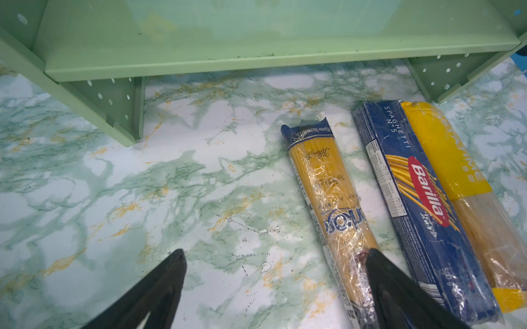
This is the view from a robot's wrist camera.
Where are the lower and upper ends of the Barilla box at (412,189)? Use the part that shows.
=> (471,324) and (373,97)
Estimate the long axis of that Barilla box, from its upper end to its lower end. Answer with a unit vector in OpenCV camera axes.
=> (0.13, 0.93, -0.36)
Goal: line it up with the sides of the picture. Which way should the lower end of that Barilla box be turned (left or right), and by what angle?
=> Turn it 23 degrees left.
